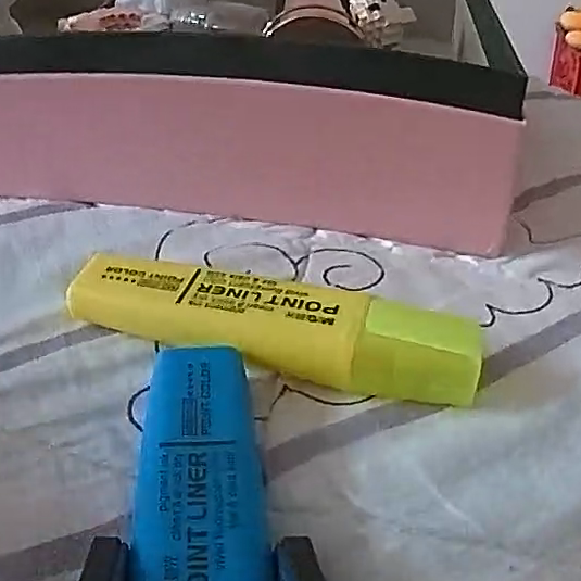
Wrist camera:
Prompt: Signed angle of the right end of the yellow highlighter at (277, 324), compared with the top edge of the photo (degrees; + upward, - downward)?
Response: -14

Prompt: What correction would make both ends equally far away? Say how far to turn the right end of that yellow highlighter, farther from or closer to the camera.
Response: turn it farther from the camera by 17 degrees

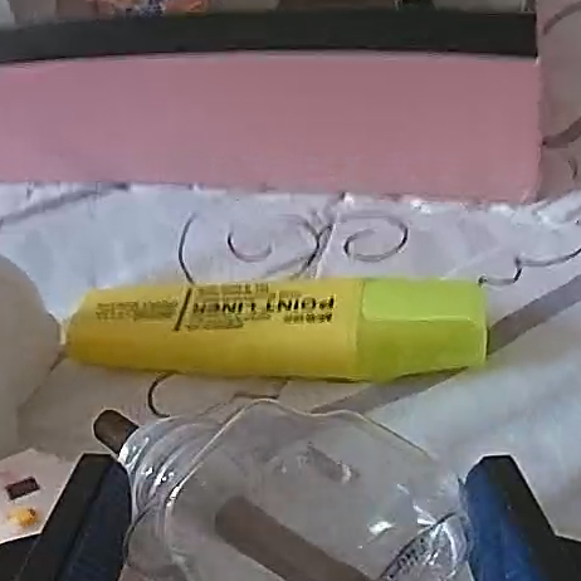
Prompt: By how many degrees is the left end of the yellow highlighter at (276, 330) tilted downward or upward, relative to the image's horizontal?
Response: downward by 1 degree

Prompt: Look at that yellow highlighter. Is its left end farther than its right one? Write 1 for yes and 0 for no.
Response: 1

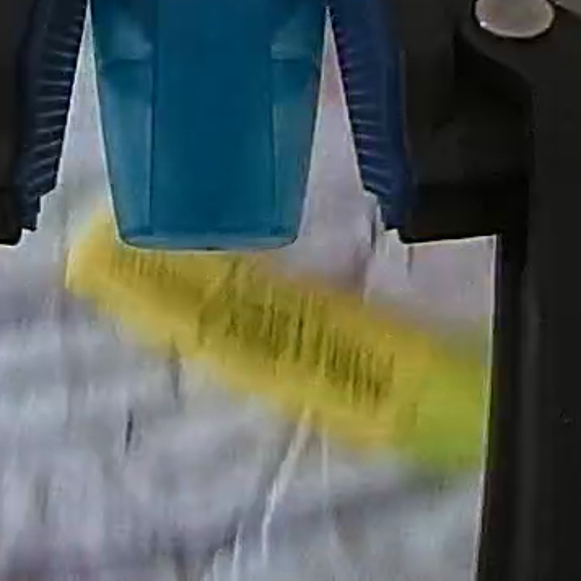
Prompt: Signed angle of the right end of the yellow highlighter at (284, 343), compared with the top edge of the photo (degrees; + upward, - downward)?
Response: -22

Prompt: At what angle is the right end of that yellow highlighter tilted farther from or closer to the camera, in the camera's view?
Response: closer to the camera by 7 degrees

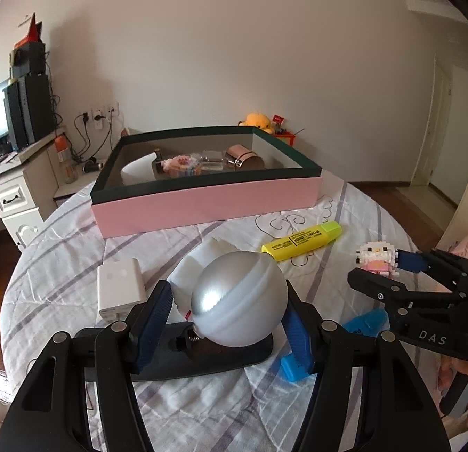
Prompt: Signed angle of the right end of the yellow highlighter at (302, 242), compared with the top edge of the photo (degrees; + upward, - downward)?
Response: 20

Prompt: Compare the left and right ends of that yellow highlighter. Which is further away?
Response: the right end

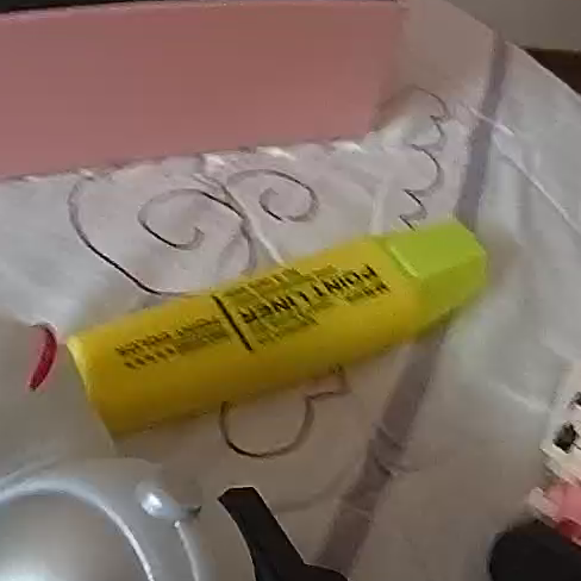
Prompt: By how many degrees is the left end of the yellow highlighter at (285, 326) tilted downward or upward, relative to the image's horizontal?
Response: downward by 21 degrees

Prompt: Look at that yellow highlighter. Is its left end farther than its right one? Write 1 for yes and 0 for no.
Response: 0

